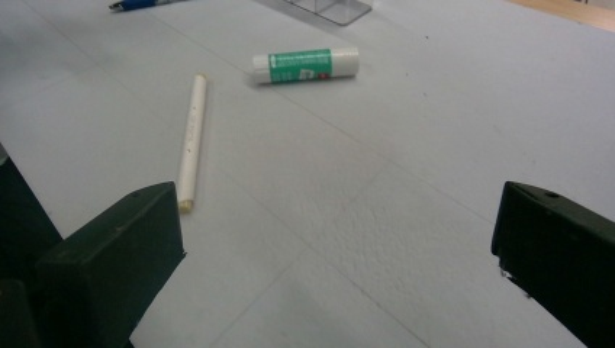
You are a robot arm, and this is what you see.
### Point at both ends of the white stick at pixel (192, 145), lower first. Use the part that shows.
(183, 213) and (201, 75)

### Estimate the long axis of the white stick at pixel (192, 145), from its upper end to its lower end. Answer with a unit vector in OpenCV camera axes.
[0.12, 0.80, -0.59]

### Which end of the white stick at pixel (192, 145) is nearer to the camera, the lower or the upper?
lower

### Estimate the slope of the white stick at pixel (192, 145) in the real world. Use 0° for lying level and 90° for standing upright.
0°

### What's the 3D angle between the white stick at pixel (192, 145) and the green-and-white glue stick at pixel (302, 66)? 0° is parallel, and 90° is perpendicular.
89°

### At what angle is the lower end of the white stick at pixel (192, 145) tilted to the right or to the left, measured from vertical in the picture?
8° left

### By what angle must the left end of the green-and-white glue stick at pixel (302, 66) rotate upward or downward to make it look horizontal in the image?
turn it 5° up

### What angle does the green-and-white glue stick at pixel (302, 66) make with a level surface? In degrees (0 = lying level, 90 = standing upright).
0°

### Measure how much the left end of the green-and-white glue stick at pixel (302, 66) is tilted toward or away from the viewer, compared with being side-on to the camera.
3° toward

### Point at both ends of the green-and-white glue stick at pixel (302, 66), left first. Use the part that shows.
(246, 71) and (359, 61)

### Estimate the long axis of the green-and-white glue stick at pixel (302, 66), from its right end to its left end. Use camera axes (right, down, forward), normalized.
[-1.00, 0.09, -0.03]

